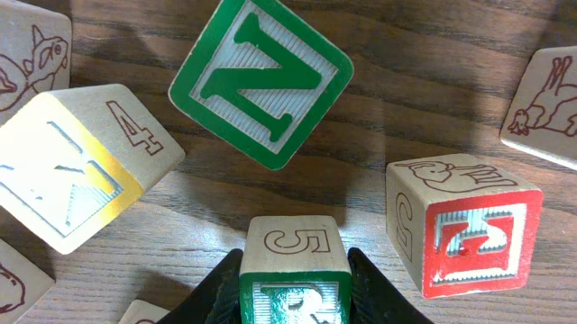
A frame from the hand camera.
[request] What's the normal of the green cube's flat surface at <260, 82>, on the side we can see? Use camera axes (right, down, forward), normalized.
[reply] x=0.01, y=0.31, z=-0.95
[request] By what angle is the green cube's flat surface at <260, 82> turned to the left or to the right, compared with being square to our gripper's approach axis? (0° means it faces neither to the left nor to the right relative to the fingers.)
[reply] 1° to the right
